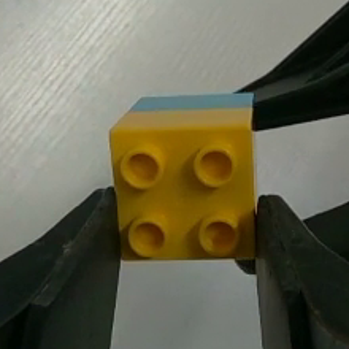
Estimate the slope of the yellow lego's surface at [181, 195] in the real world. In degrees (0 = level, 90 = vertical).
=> 33°.
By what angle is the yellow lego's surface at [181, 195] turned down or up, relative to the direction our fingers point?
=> Up by 39°.
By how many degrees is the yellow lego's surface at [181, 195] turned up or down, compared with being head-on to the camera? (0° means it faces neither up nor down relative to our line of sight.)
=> Down by 17°.
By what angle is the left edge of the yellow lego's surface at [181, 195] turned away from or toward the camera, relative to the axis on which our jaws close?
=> Away by 5°.
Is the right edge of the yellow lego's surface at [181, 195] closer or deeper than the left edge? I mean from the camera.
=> Closer.
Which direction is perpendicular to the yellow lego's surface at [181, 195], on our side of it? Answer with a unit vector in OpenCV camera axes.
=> x=-0.15, y=0.26, z=-0.95
